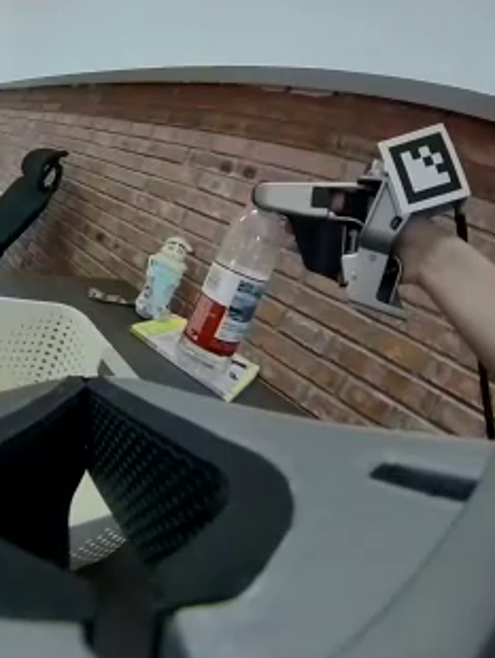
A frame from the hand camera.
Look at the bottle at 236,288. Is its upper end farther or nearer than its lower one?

Nearer

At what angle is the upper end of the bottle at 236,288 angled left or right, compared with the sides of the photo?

24° right

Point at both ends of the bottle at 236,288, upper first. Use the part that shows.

267,211 and 200,363

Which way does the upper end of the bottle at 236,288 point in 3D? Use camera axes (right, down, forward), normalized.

[0.43, -0.86, -0.27]

